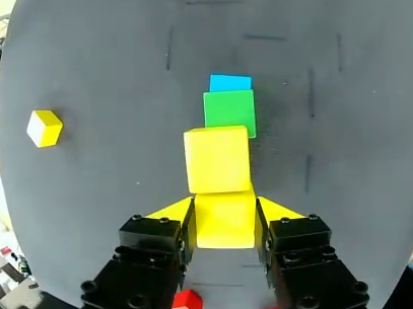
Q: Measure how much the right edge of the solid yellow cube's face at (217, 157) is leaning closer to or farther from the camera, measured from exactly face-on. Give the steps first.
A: Normal (right, down, forward): [-0.13, 0.18, -0.98]
Result: 4 degrees closer to the camera
